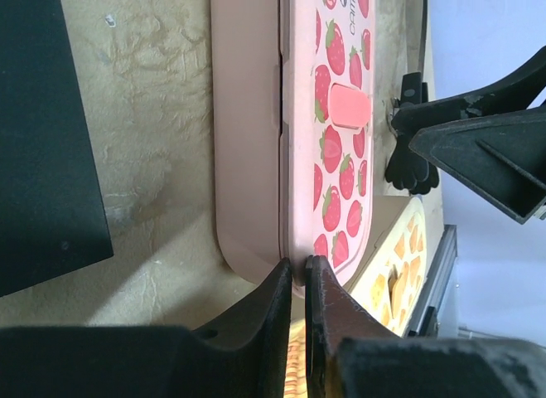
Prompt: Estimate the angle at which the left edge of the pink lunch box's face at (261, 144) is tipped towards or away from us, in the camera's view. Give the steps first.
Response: Normal (right, down, forward): (-0.67, 0.09, -0.74)
Result: 44 deg away

